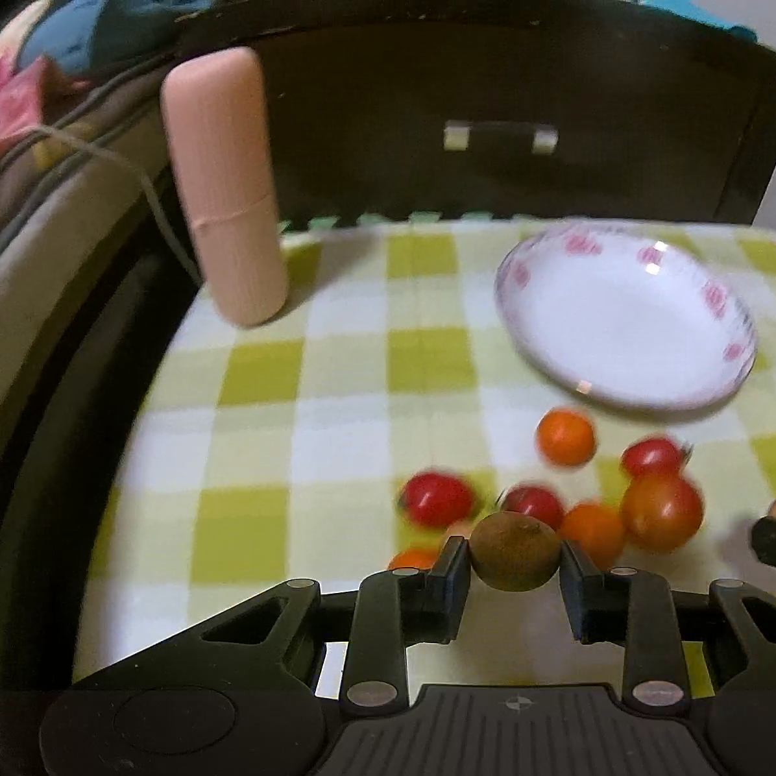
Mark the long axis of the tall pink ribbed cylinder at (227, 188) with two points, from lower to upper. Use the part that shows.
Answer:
(257, 323) and (212, 53)
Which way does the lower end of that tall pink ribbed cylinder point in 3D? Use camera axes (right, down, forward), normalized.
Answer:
x=0.05, y=0.65, z=0.75
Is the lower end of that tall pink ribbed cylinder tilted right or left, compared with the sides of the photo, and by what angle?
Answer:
right by 9°
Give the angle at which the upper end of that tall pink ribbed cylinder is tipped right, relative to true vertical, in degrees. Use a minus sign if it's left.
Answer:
1
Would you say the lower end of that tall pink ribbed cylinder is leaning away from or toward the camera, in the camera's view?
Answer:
away
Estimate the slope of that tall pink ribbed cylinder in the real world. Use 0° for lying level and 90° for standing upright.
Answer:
89°
